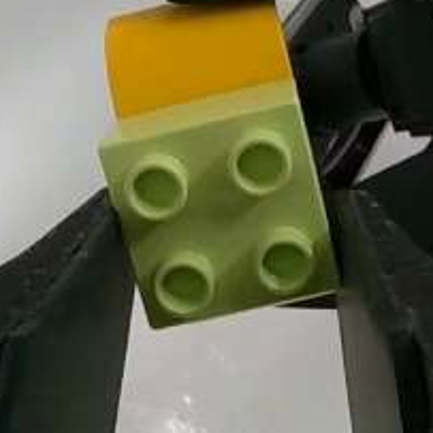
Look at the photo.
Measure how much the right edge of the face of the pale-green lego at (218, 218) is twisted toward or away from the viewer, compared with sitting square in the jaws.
2° away
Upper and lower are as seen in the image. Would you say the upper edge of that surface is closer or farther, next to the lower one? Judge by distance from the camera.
closer
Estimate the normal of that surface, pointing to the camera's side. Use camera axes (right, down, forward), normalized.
(-0.03, 0.31, -0.95)
